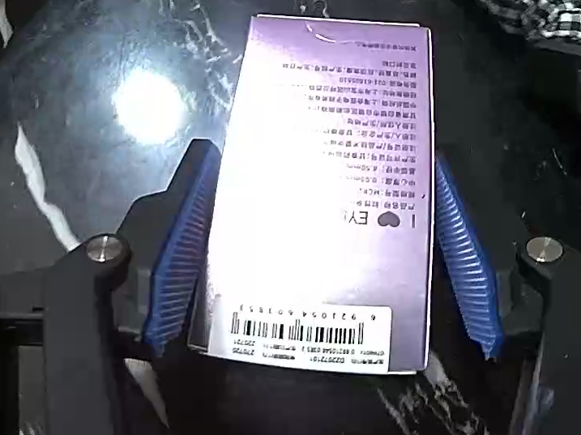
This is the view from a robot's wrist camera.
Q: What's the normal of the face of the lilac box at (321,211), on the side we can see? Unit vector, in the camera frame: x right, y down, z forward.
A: x=-0.05, y=-0.21, z=-0.98
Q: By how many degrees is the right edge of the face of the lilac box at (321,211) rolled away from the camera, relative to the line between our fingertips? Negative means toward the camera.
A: -1
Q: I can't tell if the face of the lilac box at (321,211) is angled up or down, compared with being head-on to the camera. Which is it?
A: Up
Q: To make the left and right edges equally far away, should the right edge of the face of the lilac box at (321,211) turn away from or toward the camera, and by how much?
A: 0°
